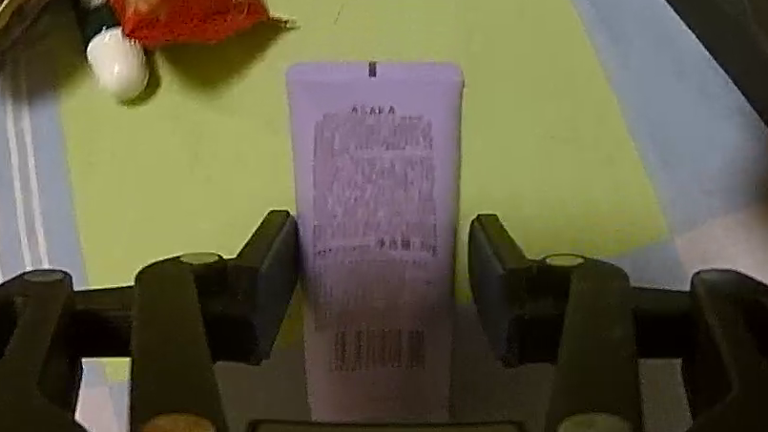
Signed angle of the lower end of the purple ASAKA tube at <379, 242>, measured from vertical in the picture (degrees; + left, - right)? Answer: -2
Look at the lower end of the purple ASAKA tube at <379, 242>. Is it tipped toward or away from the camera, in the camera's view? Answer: away
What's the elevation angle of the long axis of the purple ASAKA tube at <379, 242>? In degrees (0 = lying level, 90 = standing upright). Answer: 25 degrees
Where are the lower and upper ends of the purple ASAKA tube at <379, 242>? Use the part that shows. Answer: <385, 423> and <373, 60>
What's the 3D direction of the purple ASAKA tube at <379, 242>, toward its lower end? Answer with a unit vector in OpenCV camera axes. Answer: (0.03, 0.96, 0.26)
